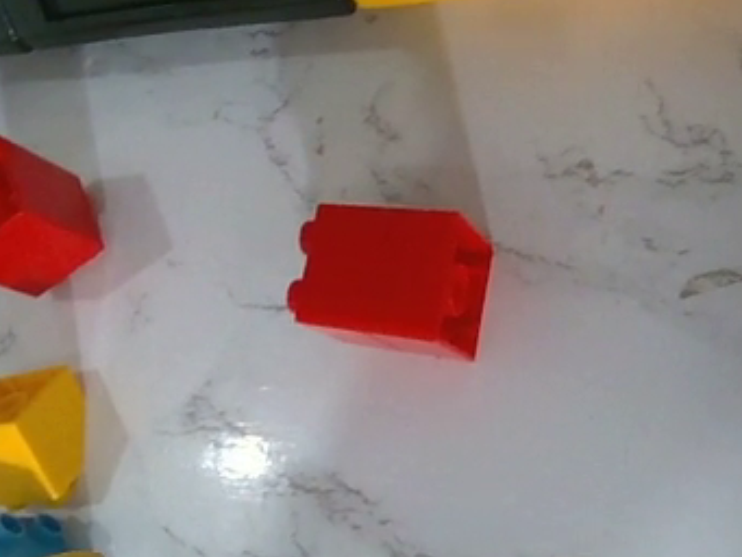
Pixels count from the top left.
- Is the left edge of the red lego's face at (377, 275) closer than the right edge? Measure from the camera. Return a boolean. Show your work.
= Normal (right, down, forward): (-0.39, -0.23, -0.89)
Result: False
